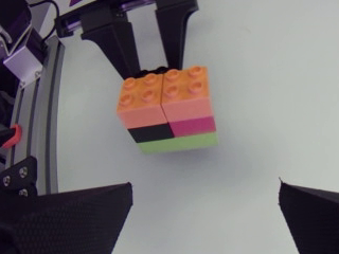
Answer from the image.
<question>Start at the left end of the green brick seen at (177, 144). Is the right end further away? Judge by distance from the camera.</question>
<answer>no</answer>
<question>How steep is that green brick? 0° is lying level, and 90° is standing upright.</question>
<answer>1°</answer>
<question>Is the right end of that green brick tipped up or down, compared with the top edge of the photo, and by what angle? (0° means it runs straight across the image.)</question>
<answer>7° up</answer>
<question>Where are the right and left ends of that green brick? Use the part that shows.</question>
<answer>(217, 139) and (138, 149)</answer>
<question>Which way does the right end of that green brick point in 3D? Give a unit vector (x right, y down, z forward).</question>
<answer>[0.95, -0.14, -0.28]</answer>
